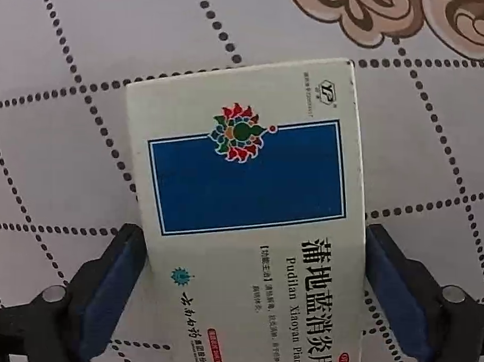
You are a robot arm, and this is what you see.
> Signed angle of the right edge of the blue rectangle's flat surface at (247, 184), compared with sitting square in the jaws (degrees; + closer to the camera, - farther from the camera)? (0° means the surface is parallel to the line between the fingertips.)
-1
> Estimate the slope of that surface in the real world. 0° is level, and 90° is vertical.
5°.
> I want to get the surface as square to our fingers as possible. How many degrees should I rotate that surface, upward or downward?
Turn it 9° down.
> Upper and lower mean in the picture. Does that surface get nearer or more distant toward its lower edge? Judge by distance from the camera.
More distant.
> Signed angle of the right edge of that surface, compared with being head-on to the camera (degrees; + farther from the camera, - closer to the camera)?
1
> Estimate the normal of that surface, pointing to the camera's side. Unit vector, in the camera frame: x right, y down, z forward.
x=0.01, y=0.24, z=-0.97
